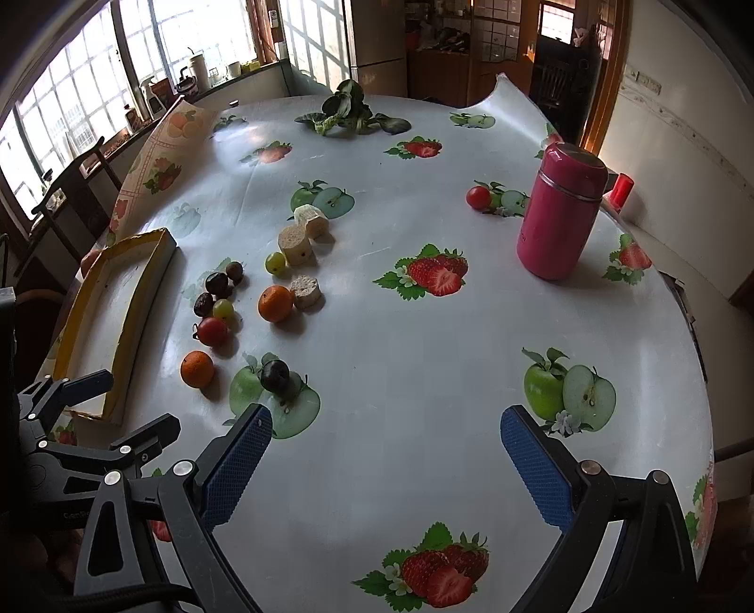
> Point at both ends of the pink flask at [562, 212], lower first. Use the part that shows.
[539, 276] and [580, 147]
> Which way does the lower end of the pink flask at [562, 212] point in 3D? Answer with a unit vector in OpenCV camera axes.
x=0.10, y=0.64, z=0.76
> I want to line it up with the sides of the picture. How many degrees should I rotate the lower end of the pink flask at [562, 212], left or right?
Turn it 18° right.
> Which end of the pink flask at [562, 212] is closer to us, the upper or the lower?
The upper end.
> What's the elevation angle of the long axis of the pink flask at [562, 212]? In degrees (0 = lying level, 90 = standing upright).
86°.
